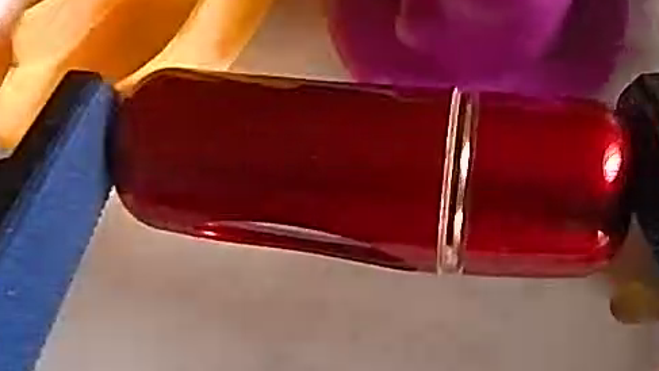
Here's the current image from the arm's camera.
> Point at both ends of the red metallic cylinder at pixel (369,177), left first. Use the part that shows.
(112,135) and (628,197)
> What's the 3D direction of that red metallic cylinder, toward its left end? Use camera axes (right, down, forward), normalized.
(-0.97, -0.13, 0.22)
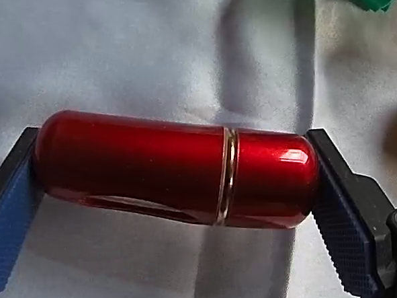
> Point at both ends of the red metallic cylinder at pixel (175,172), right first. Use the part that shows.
(316,189) and (35,144)
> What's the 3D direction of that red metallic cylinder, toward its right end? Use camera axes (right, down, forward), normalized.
(0.99, 0.15, 0.02)
